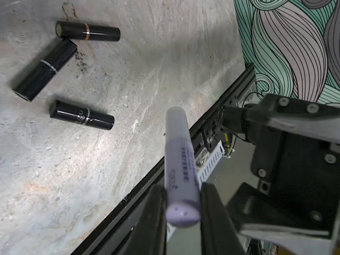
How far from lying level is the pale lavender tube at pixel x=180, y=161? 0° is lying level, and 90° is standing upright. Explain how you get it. Ends: lower x=184, y=227; upper x=177, y=106
Axis, upper to lower (right, down, forward): [-0.01, 0.48, -0.88]
Up: [0.74, 0.10, -0.67]
Result: 39°
